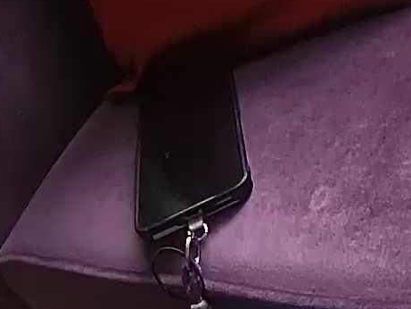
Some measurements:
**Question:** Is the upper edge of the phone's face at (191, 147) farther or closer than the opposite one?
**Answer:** Farther

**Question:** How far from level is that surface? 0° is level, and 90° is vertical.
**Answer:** 3 deg

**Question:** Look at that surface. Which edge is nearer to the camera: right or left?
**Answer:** Right

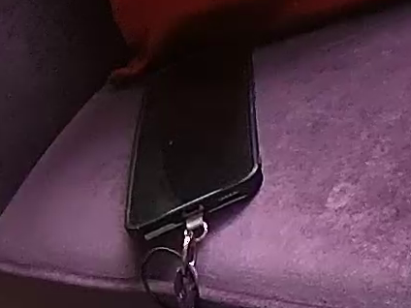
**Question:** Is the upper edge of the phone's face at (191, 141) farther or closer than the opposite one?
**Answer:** Farther

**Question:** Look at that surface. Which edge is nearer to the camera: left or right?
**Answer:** Right

